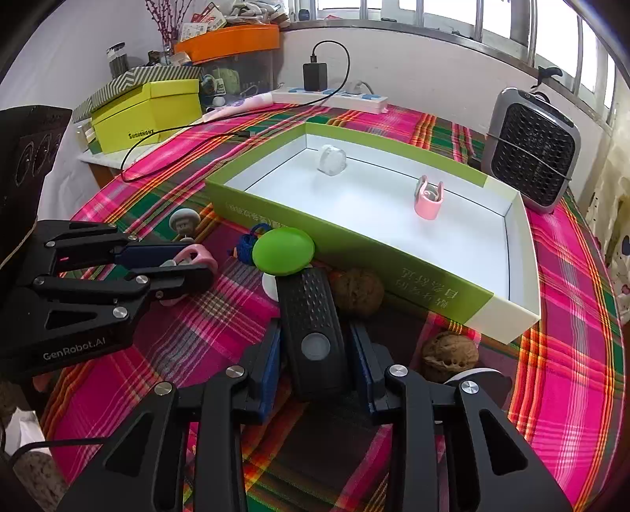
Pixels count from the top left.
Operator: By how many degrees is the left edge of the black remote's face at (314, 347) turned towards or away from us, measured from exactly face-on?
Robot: away by 3°
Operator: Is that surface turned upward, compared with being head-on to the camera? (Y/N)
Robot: Y
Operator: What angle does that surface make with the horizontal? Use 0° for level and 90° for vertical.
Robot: 8°
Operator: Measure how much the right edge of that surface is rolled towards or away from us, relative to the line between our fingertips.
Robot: towards by 3°
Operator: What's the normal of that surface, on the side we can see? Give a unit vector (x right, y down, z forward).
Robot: x=-0.05, y=-0.54, z=-0.84
